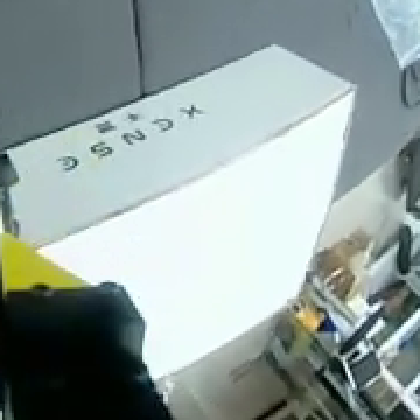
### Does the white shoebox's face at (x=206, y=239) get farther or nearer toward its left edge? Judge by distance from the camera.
Nearer

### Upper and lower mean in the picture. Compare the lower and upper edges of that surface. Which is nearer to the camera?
The upper edge

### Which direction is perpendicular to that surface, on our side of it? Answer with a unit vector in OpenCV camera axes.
[0.59, 0.59, -0.55]

